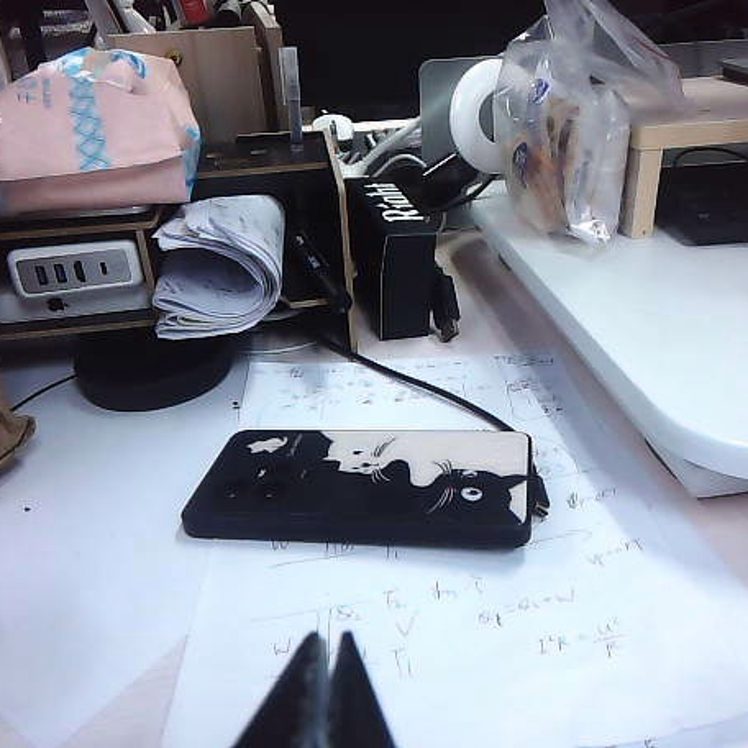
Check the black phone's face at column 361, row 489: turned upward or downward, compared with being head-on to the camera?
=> upward
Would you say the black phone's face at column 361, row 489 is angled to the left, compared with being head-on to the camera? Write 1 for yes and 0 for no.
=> 1
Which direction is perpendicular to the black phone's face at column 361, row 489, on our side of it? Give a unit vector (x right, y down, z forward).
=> (-0.09, -0.86, -0.50)
